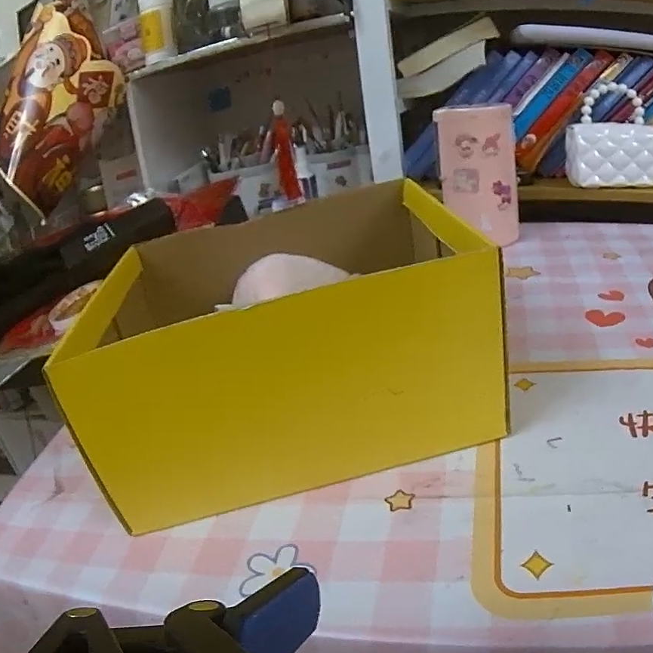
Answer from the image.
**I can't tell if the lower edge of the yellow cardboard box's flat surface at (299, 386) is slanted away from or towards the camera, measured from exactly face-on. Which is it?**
away

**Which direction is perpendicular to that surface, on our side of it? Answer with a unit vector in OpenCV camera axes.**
x=0.11, y=0.42, z=-0.90

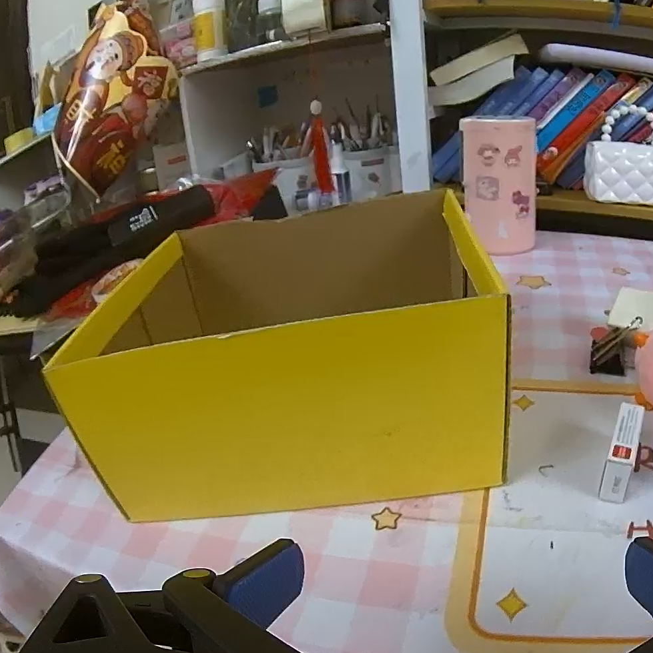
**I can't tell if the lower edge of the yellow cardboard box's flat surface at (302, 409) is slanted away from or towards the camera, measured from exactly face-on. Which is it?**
away

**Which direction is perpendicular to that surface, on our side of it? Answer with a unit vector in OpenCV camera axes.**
x=-0.09, y=0.48, z=-0.87

